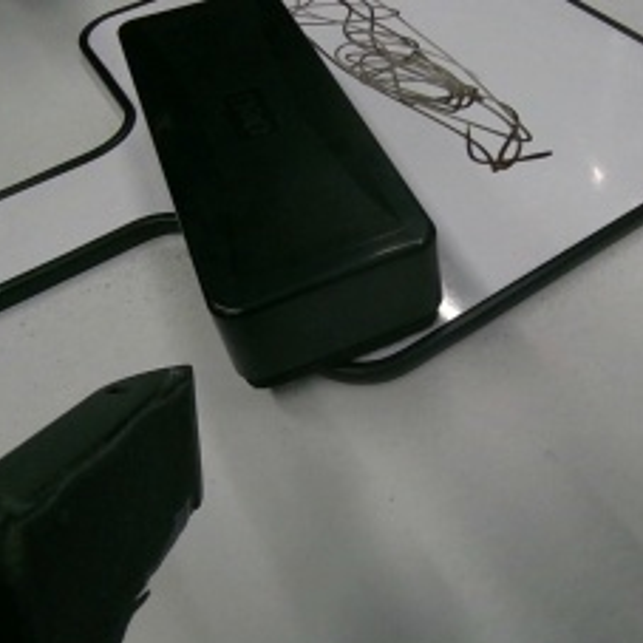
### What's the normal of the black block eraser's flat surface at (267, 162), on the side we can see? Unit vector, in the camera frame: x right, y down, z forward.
[-0.19, -0.59, -0.78]

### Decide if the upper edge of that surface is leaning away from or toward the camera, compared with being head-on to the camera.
away

